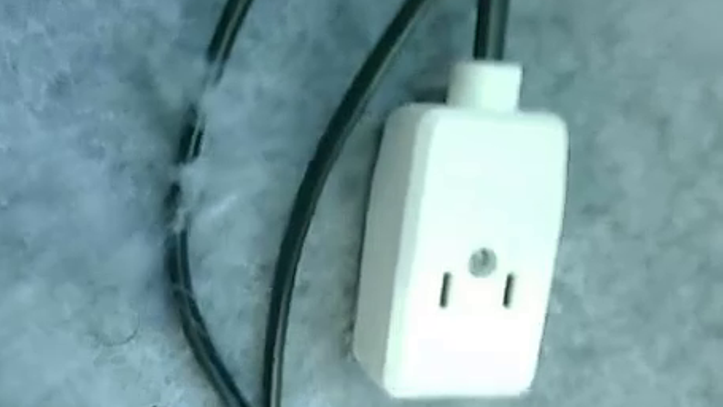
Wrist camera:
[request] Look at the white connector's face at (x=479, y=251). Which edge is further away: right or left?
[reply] right
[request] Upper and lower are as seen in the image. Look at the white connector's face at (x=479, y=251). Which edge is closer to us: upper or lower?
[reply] upper
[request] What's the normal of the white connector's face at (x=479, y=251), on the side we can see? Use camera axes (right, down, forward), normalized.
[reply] [0.33, 0.14, -0.93]
